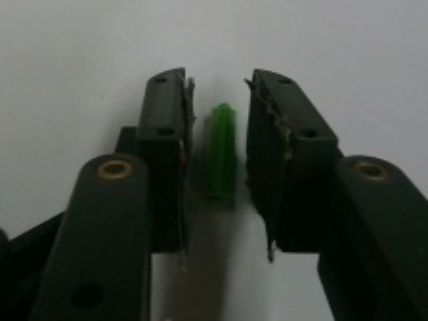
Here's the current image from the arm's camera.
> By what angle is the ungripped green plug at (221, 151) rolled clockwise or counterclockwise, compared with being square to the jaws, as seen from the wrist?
5° CW.
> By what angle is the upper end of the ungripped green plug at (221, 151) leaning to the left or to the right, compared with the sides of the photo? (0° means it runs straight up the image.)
2° right.
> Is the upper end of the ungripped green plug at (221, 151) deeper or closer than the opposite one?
Deeper.
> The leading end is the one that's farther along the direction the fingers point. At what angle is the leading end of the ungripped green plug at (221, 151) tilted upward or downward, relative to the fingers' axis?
51° up.
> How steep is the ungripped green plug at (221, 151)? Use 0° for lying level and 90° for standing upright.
1°.
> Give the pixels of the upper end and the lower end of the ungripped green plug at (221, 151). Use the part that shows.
(222, 103) and (220, 200)
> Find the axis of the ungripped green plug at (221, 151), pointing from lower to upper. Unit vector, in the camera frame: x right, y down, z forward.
x=0.04, y=-0.97, z=0.22
